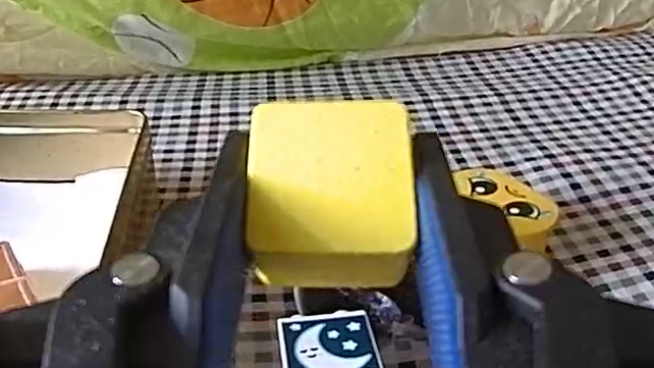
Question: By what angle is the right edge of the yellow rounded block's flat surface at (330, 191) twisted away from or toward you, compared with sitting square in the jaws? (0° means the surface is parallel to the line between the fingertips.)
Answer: 3 degrees toward me

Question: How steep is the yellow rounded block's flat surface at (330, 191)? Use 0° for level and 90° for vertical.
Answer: 41 degrees

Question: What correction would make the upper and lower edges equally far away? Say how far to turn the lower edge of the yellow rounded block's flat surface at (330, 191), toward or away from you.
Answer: turn it 16 degrees away from me

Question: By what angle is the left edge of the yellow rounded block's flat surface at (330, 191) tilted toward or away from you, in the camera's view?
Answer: 2 degrees away from me

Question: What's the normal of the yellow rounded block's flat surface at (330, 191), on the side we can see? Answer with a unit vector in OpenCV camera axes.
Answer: [-0.03, -0.28, -0.96]

